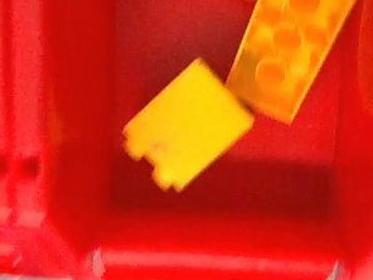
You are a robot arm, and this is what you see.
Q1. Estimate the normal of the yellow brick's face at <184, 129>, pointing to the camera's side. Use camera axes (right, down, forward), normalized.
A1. (-0.09, 0.17, -0.98)

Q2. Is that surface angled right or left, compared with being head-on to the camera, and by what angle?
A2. 6° left.

